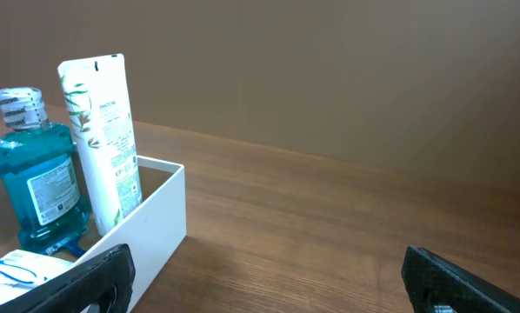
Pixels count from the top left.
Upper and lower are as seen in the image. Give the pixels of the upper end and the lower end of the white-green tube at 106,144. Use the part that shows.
91,52 and 120,231
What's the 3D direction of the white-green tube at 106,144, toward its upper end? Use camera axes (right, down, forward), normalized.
x=0.04, y=-0.93, z=-0.36
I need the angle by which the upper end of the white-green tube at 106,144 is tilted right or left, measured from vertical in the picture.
9° left
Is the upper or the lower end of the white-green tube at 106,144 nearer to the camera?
Upper
